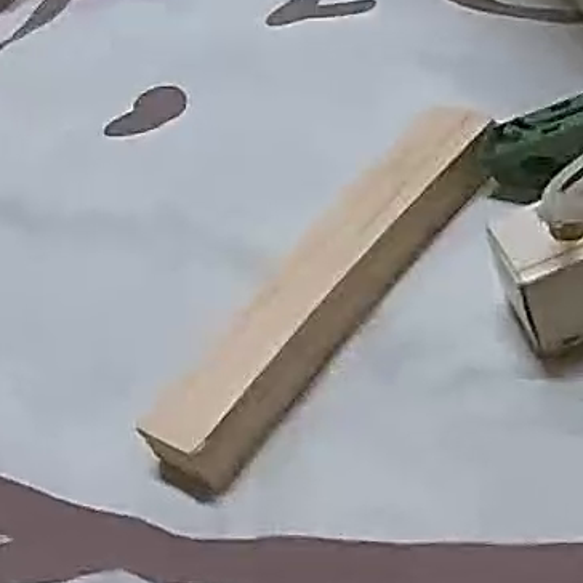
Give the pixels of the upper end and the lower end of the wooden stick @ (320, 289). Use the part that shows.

(484, 114) and (168, 474)

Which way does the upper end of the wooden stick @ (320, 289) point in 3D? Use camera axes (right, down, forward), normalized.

x=0.60, y=-0.68, z=0.42

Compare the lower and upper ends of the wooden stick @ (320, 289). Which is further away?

upper

